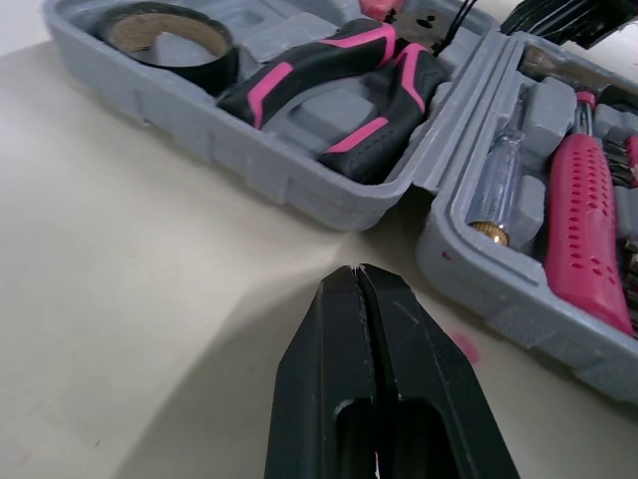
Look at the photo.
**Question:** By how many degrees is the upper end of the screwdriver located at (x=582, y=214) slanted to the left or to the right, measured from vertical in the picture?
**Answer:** 4 deg to the left

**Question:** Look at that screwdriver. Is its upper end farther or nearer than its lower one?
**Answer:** farther

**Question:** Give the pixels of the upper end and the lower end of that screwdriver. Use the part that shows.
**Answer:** (x=573, y=93) and (x=590, y=333)

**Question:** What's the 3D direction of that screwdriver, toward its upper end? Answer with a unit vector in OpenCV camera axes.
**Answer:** [0.41, -0.63, 0.66]

